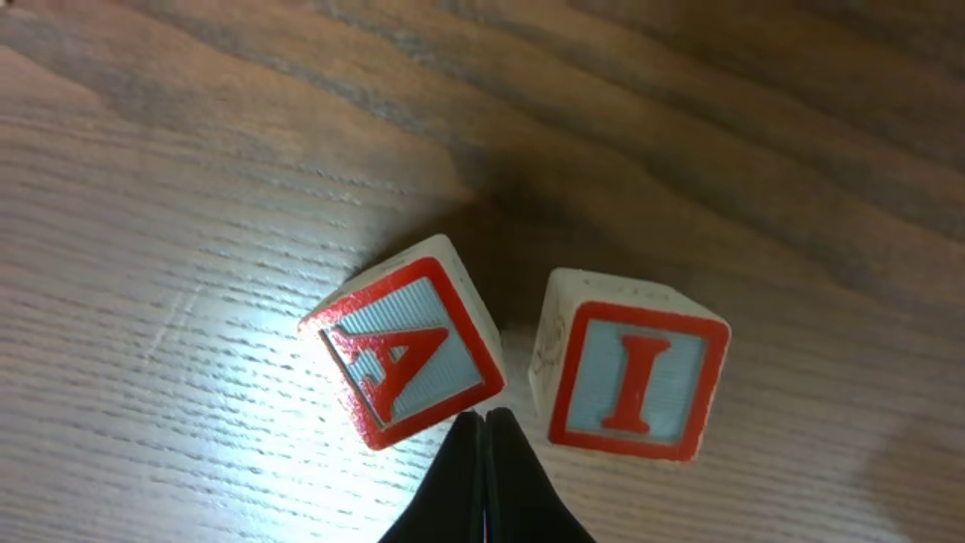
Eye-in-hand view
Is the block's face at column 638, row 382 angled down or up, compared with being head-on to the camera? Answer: down
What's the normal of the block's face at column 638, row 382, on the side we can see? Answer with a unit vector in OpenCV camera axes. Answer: [0.02, 0.20, -0.98]
